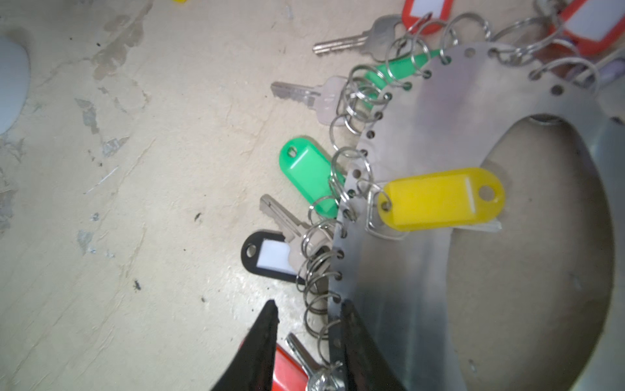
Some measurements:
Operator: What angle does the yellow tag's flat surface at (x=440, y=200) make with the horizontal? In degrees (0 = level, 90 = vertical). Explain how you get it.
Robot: Normal (right, down, forward): x=-0.23, y=-0.12, z=-0.97
Up: x=-0.25, y=-0.08, z=-0.96
Result: 3°.
